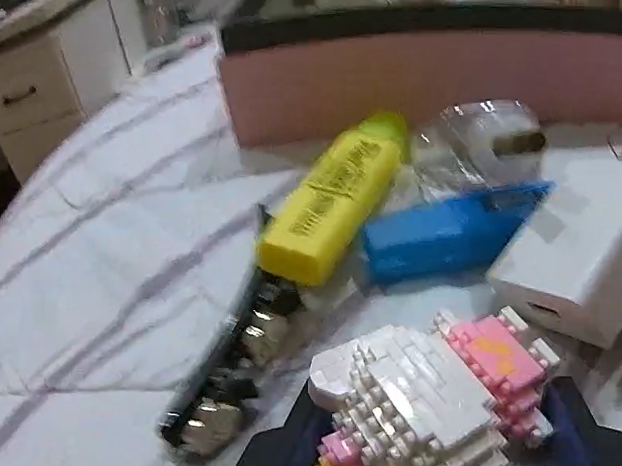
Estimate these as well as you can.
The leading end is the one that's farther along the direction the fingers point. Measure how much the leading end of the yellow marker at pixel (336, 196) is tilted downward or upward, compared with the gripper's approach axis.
24° up

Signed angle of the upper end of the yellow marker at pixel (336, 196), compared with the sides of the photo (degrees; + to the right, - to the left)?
35

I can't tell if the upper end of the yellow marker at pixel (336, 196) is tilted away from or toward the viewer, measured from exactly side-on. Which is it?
Away

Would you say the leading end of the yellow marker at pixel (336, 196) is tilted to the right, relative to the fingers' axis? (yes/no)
Yes

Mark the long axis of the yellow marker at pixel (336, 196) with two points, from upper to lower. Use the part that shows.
(396, 113) and (279, 281)

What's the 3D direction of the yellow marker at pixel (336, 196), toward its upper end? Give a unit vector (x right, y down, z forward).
[0.39, -0.57, 0.72]

